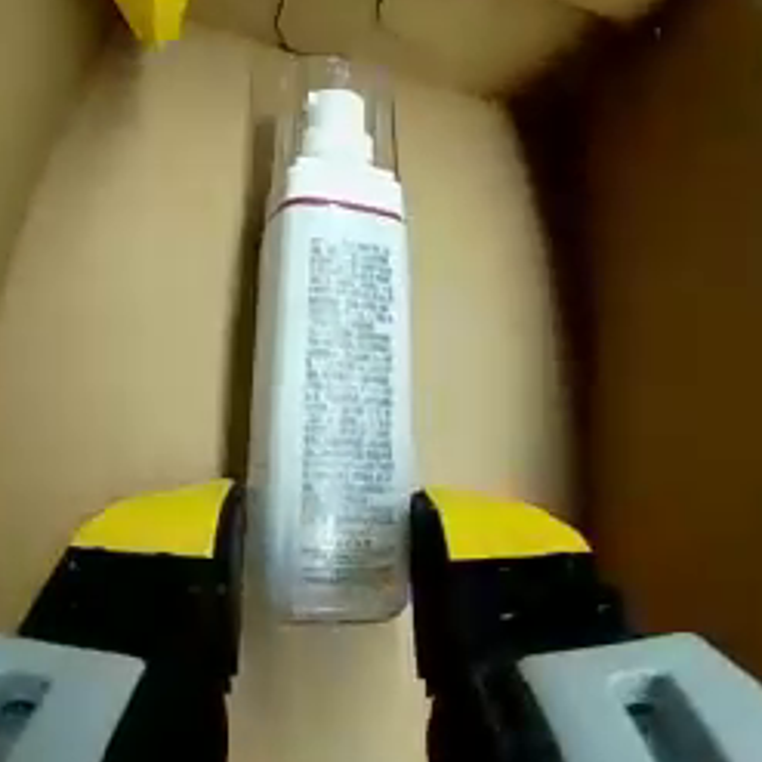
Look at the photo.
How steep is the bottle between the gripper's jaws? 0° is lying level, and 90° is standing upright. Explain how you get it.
Ends: lower (x=319, y=622); upper (x=342, y=63)
Axis, upper to lower (right, down, forward): x=-0.01, y=0.97, z=-0.26
Up: x=0.31, y=-0.22, z=-0.92
Result: 1°.
